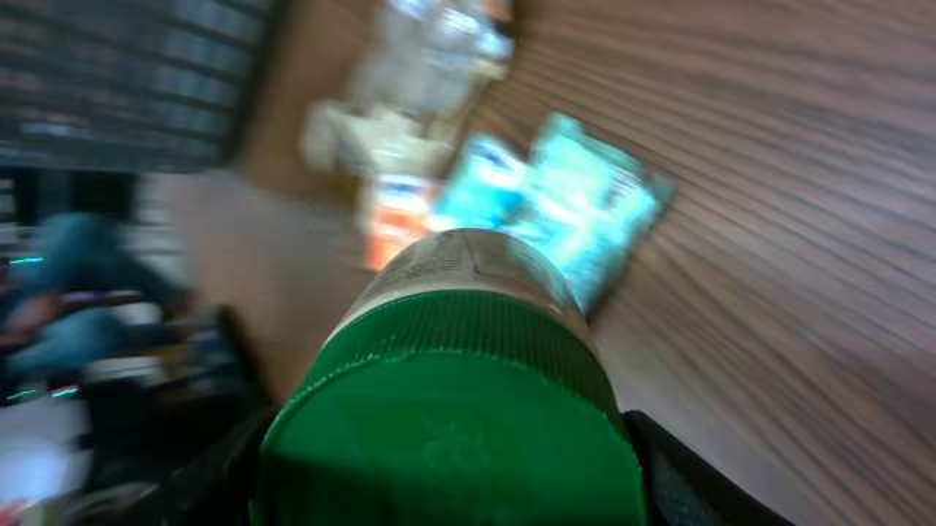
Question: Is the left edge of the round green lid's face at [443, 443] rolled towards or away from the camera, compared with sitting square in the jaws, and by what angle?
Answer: away by 2°

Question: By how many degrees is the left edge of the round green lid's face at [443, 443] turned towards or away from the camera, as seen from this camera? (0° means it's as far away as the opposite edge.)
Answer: away by 5°

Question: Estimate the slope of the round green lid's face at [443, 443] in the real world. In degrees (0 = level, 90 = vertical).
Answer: 42°

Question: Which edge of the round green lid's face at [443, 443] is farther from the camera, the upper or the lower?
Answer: lower

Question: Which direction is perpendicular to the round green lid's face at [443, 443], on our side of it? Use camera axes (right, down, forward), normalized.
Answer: x=-0.03, y=0.25, z=-0.97

